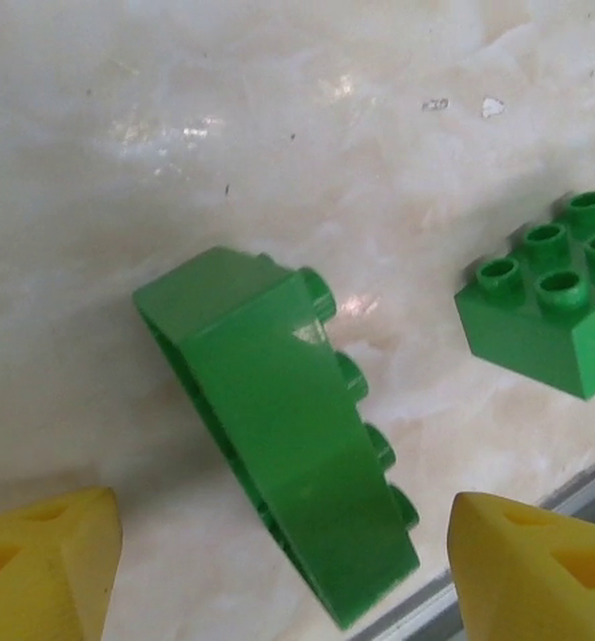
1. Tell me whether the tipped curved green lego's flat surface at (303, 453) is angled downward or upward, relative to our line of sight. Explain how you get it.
Normal (right, down, forward): x=0.43, y=0.25, z=-0.86
Result: down
